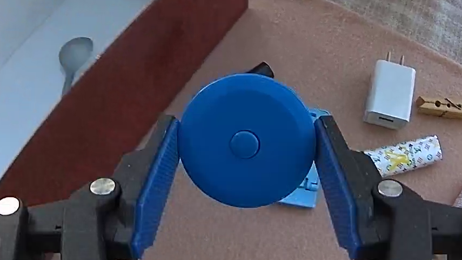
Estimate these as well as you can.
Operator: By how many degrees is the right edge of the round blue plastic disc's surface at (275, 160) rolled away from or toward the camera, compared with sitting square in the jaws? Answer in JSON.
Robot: {"direction": "toward", "degrees": 5}
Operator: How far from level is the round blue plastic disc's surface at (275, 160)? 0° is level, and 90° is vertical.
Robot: 27°
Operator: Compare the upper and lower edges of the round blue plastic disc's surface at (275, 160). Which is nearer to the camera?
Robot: Upper
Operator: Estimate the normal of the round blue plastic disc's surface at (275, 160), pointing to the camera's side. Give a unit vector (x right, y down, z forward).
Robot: (-0.12, 0.15, -0.98)
